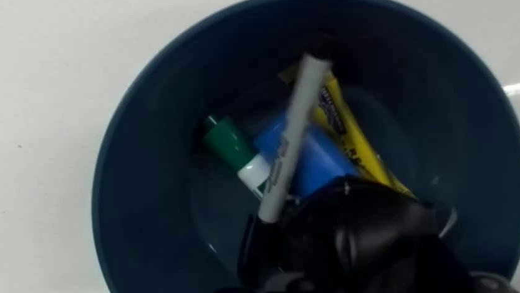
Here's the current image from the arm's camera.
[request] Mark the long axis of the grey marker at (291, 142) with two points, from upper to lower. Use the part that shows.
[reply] (315, 56) and (267, 224)
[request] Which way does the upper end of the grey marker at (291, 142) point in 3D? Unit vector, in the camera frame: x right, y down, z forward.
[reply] (0.27, -0.96, -0.10)
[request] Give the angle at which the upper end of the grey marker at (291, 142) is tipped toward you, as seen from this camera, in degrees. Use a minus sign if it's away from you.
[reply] 4
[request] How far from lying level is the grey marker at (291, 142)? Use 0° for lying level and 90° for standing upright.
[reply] 3 deg.
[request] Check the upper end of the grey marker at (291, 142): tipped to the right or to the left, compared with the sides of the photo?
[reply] To the right.
